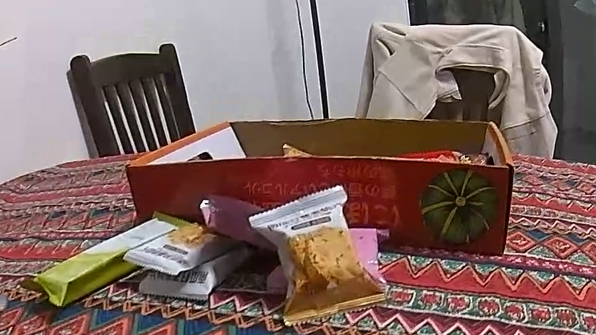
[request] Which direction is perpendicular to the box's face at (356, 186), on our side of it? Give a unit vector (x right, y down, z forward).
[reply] [-0.29, 0.28, -0.92]
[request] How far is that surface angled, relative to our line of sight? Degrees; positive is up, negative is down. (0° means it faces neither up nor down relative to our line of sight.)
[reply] -18
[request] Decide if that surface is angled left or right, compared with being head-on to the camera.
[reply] Left
